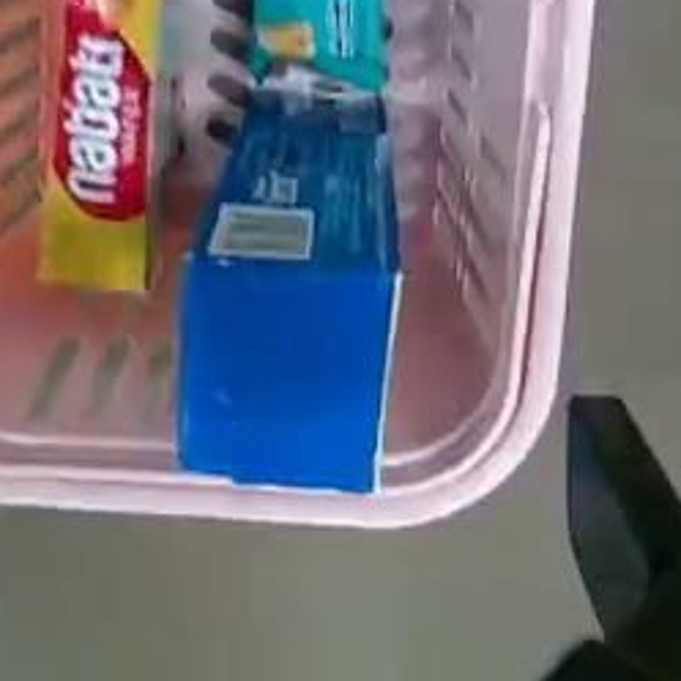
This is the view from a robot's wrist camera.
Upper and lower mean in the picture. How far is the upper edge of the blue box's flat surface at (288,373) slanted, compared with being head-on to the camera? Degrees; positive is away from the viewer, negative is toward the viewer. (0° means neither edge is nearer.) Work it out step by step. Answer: Normal (right, down, forward): [-0.02, 0.46, -0.89]
Result: -29
